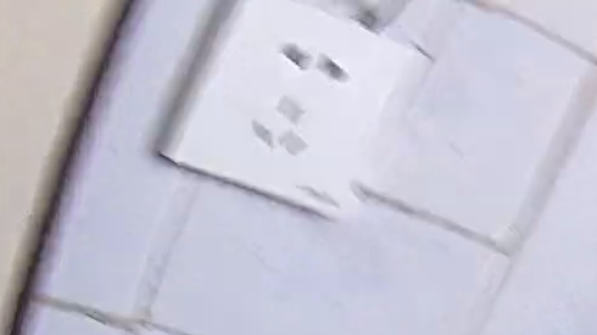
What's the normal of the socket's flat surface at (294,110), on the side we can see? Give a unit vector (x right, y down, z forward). (0.08, 0.03, -1.00)
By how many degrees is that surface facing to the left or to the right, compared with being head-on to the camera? right by 4 degrees
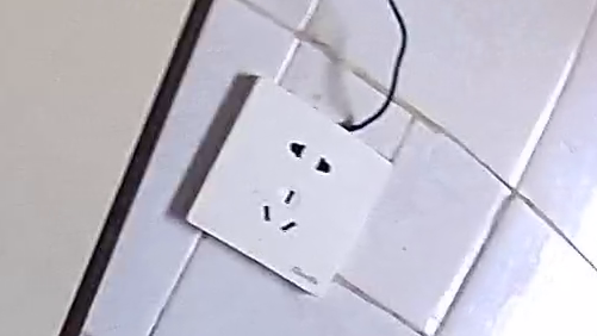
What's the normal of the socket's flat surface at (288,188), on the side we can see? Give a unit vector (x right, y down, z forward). (0.40, 0.09, -0.91)
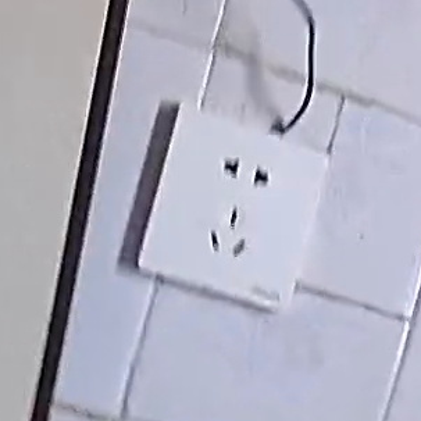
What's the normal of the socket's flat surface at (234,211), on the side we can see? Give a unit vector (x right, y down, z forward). (0.31, 0.04, -0.95)
